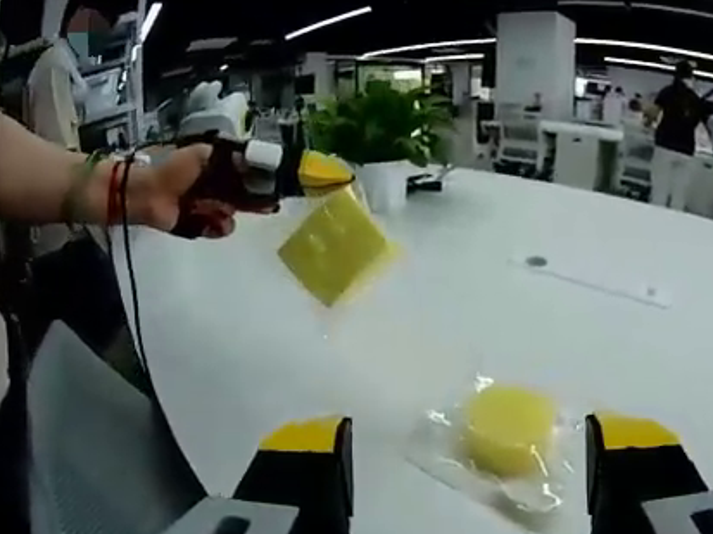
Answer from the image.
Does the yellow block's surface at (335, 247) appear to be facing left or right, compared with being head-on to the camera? left
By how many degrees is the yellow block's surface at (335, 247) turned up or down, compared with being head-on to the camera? up by 9°
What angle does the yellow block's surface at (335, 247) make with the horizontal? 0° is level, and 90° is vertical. 56°
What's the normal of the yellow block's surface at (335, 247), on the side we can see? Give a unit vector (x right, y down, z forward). (-0.20, -0.11, -0.97)
